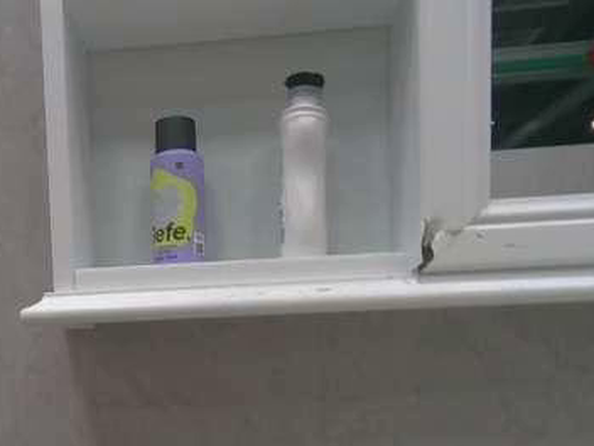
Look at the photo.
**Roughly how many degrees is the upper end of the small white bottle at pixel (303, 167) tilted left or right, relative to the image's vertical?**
0 degrees

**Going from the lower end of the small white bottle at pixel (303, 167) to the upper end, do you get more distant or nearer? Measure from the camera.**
more distant

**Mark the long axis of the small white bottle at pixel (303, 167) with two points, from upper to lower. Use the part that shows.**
(303, 72) and (303, 255)

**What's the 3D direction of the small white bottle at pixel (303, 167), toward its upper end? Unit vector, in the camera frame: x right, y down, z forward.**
(-0.03, -0.98, 0.22)

